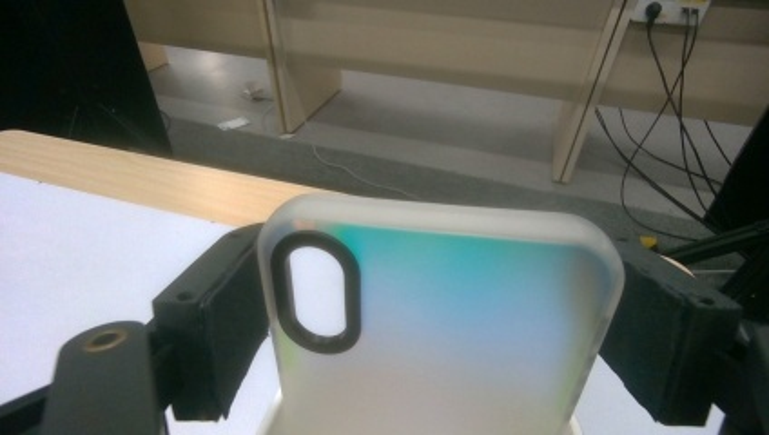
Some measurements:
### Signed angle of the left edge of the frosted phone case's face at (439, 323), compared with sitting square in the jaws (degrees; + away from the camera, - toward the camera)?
5

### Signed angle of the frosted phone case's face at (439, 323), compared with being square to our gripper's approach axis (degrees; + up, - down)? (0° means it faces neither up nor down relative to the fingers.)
-8

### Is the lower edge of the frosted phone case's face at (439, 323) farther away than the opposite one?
Yes.

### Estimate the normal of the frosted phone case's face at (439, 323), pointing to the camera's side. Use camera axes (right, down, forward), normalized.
x=-0.09, y=0.44, z=-0.89

